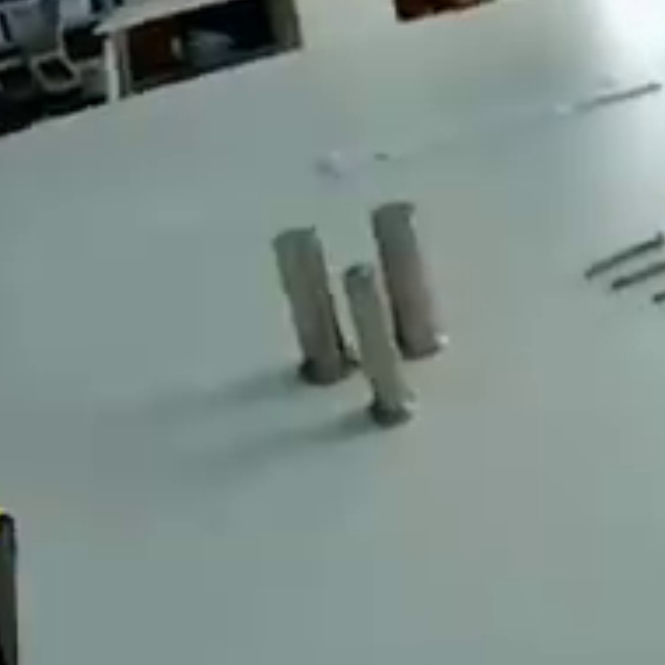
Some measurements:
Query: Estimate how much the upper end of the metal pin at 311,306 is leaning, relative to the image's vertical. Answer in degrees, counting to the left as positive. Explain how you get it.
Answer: Ends: upper 292,229; lower 331,383
Result: 14
